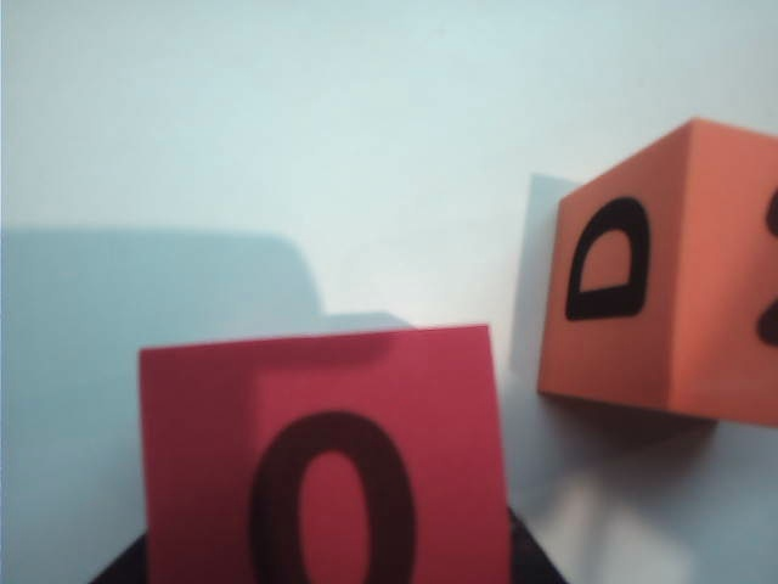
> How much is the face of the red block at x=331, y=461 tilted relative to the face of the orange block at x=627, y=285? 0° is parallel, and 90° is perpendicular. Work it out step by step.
Normal (right, down, forward): x=0.11, y=-0.09, z=-0.99
Other normal: x=-0.98, y=-0.16, z=-0.15
Result: 87 deg.
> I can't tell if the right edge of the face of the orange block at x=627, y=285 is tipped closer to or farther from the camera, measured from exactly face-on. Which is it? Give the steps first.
Normal (right, down, forward): x=-0.98, y=-0.16, z=-0.15
Result: Closer.
